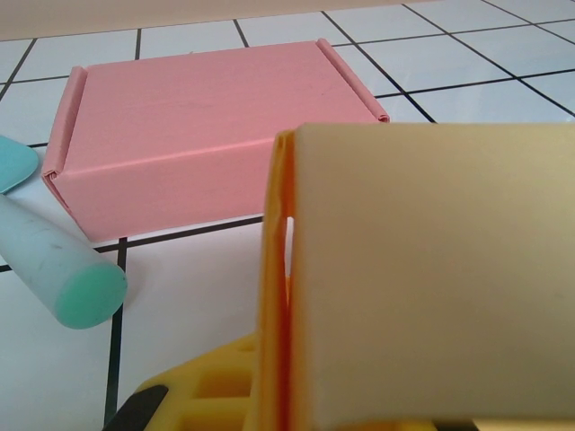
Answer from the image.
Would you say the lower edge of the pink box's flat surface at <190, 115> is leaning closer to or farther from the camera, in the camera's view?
closer to the camera

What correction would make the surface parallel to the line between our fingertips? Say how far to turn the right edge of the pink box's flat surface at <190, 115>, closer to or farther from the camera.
0°

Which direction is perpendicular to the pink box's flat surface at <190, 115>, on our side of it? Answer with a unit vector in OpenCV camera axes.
(0.00, -0.67, -0.74)

